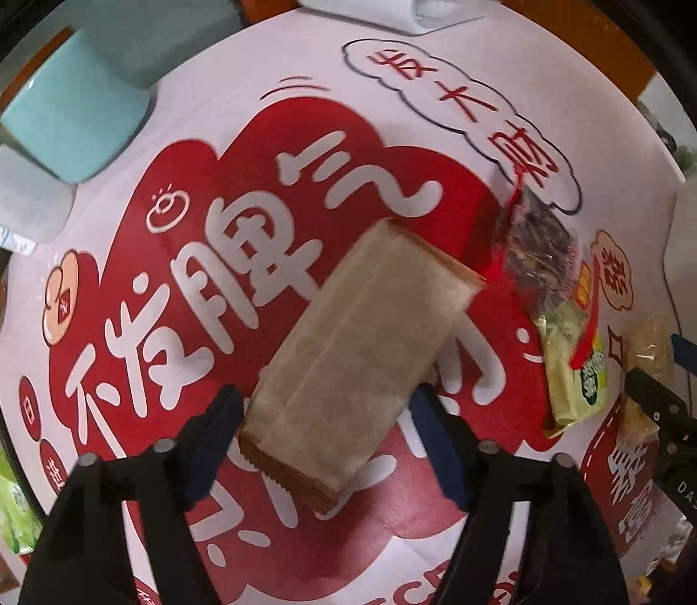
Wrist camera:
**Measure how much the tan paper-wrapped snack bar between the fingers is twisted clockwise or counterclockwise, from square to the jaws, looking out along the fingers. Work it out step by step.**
Ends: upper (430, 242); lower (269, 481)
Axis, lower to upper (right, down, forward): [0.55, -0.83, 0.13]
Fingers: [-0.10, -0.22, 0.97]
Result: 35° clockwise

